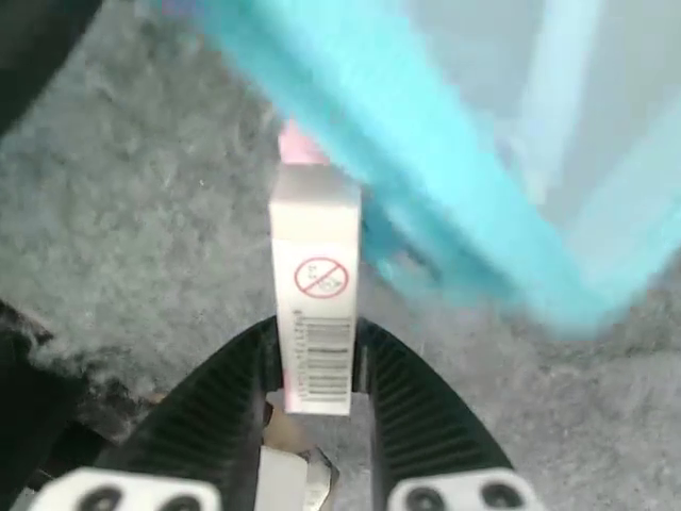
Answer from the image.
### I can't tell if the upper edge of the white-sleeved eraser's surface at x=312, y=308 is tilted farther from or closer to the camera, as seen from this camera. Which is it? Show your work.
Normal (right, down, forward): [-0.05, 0.58, -0.81]
Result: closer

